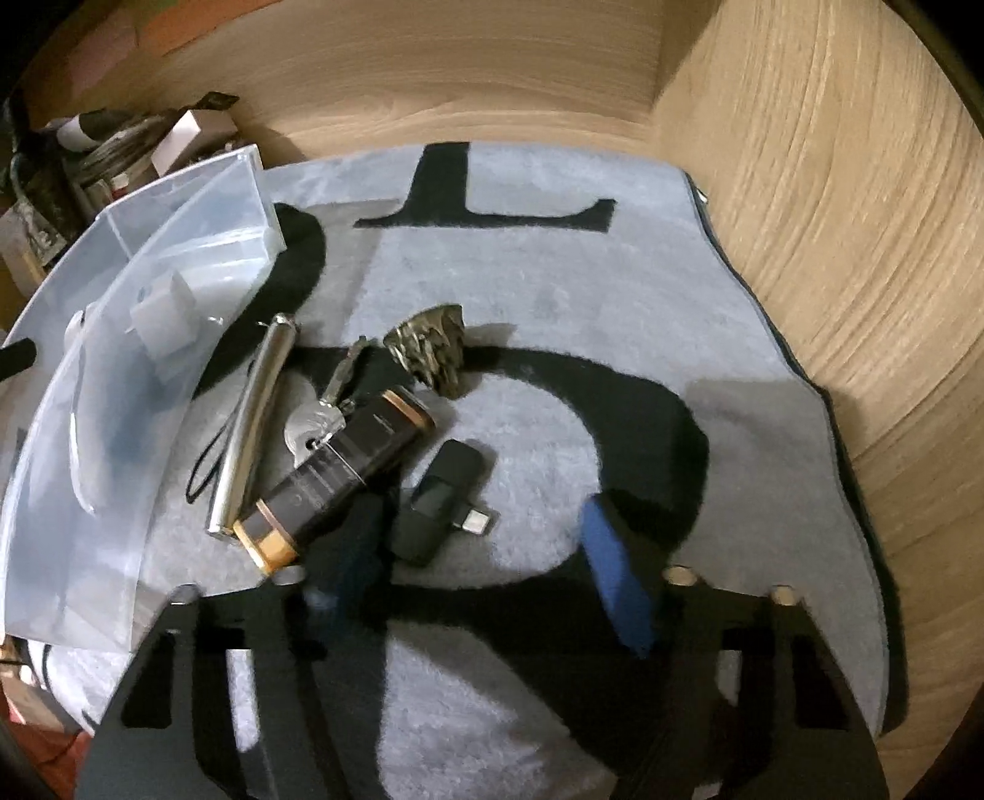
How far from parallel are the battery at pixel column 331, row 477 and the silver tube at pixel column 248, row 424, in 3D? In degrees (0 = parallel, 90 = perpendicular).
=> 40°
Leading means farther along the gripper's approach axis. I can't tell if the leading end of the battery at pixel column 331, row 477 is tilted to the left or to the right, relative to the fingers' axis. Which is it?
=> right
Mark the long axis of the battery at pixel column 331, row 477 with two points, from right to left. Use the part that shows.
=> column 416, row 398 and column 250, row 558
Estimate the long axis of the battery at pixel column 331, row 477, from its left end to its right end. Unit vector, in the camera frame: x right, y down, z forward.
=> (0.61, -0.62, 0.50)
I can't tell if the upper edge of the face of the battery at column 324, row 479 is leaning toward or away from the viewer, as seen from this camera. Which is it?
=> away
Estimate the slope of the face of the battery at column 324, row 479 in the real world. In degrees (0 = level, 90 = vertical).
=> 5°
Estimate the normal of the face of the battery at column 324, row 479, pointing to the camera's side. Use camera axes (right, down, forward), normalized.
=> (0.11, -0.56, -0.82)
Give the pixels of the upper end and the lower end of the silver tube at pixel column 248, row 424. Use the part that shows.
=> column 288, row 315 and column 221, row 537
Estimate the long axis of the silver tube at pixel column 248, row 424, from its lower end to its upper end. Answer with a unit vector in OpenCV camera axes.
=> (-0.04, -0.83, 0.56)
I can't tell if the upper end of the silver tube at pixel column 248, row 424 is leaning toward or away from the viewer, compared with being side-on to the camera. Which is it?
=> away
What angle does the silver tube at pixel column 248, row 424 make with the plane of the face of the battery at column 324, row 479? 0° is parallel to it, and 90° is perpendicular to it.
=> 0°
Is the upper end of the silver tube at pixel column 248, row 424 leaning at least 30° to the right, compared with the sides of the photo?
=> no
